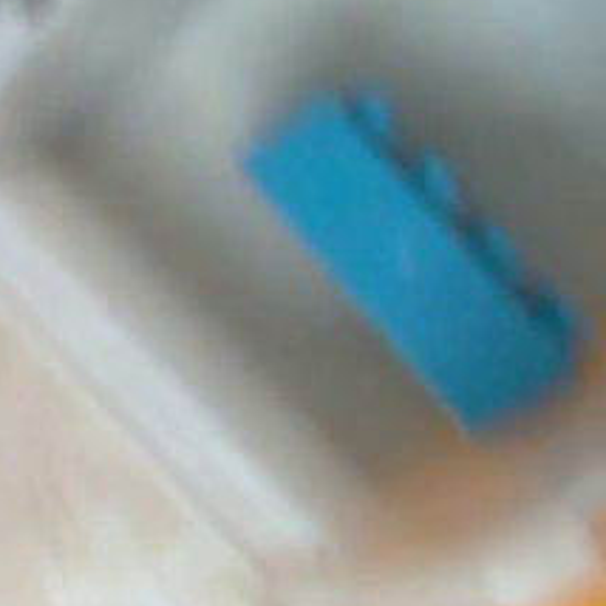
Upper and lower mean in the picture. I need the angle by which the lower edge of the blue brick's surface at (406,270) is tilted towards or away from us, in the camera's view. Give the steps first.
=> Normal (right, down, forward): (-0.06, 0.12, -0.99)
Result: 5° away
